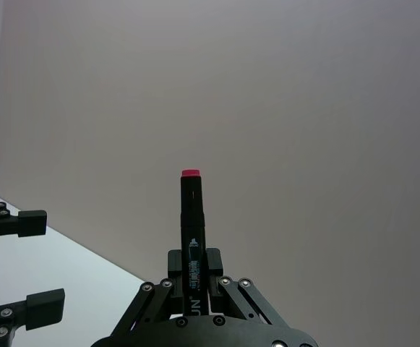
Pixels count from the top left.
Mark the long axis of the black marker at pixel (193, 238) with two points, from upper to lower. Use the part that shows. (190, 169) and (196, 315)
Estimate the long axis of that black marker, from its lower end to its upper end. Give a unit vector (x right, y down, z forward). [-0.06, -0.92, 0.38]
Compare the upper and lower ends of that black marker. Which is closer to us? The lower end
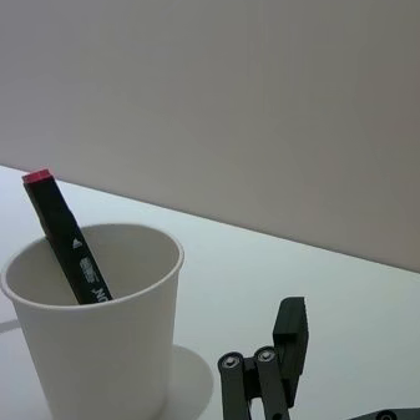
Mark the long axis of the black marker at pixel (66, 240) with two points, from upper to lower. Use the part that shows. (34, 172) and (96, 306)
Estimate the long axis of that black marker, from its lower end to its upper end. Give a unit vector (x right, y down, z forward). [-0.37, -0.92, -0.09]
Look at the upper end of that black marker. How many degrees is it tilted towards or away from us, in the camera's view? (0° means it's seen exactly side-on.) Towards us by 3 degrees
